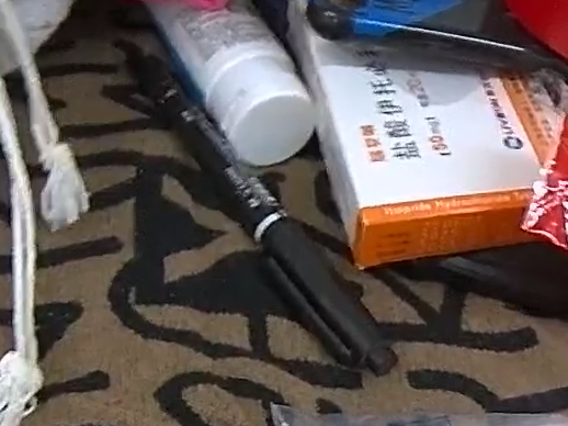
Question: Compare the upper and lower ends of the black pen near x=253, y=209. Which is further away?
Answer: Upper

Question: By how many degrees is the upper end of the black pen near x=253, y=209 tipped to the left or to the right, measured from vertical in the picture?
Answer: 37° left

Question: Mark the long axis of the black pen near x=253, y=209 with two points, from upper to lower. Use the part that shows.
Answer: x=131, y=41 and x=381, y=377

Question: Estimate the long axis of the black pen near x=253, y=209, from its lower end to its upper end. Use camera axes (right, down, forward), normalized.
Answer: [-0.52, -0.66, 0.54]

